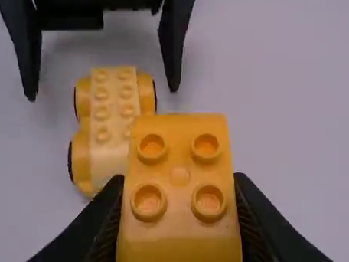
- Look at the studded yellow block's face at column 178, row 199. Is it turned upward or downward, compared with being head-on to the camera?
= Up
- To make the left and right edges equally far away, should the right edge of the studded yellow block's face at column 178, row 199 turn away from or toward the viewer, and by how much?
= Turn it 1° toward the viewer
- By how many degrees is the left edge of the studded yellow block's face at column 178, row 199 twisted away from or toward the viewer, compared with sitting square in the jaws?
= 2° toward
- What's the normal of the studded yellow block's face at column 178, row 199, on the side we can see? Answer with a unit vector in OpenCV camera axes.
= (0.01, -0.49, -0.87)
